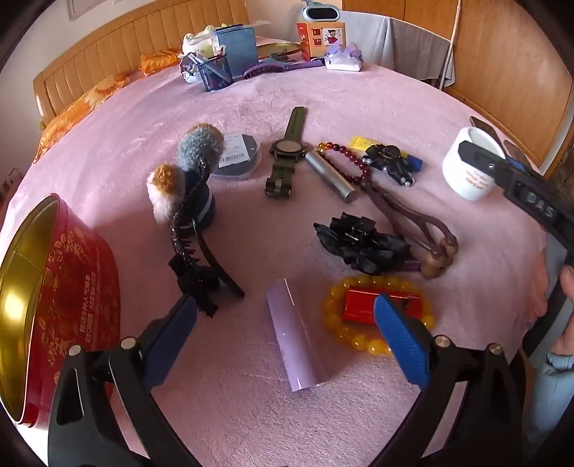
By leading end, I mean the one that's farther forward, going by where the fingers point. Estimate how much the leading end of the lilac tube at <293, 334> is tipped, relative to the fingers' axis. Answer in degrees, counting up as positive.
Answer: 32
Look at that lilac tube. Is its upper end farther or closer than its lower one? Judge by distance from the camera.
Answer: Farther
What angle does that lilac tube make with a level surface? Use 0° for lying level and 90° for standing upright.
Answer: 3°
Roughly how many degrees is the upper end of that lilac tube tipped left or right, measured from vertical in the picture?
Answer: 19° left
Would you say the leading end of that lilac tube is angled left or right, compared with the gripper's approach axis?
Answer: Left
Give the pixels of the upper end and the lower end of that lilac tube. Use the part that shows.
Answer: <275, 280> and <311, 387>
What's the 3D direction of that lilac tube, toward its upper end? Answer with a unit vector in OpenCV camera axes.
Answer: [-0.29, -0.70, 0.65]
